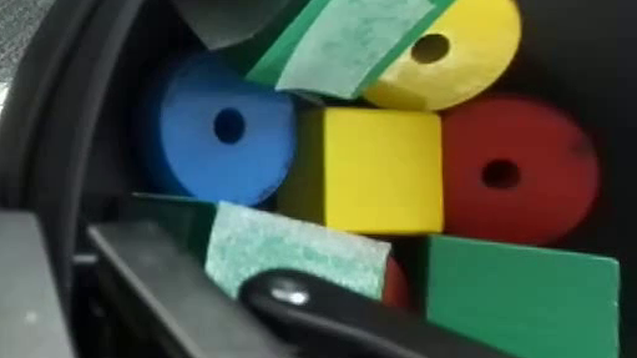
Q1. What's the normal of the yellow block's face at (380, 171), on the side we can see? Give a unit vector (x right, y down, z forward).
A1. [0.60, -0.12, -0.79]

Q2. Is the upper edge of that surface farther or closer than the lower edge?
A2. Farther.

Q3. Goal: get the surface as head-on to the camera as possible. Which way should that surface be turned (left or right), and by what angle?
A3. Turn it 40 deg left.

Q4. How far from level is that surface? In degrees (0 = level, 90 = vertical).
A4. 18 deg.

